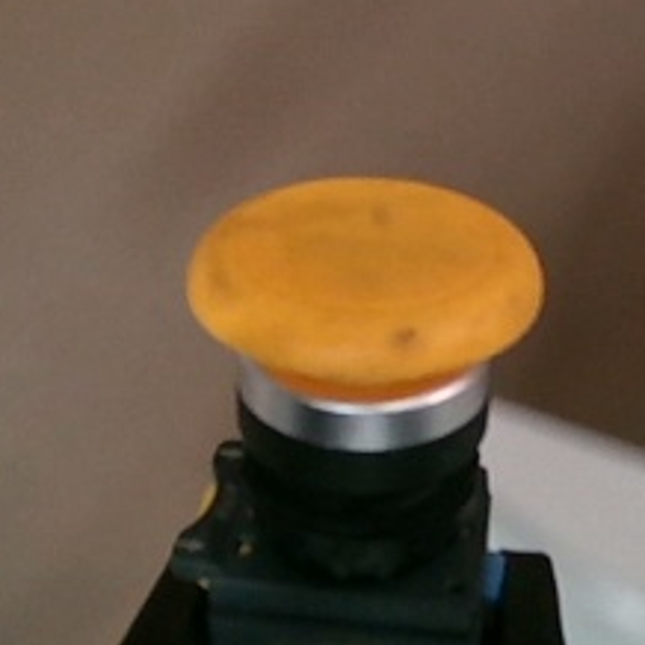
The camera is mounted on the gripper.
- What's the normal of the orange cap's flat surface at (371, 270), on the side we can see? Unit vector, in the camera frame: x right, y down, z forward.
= (-0.04, -0.81, -0.59)
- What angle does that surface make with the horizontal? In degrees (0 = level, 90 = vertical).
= 79 deg
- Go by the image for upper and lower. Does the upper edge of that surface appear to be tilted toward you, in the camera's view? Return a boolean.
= false
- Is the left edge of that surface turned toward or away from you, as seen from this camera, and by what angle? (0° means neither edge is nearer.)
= away by 1 deg
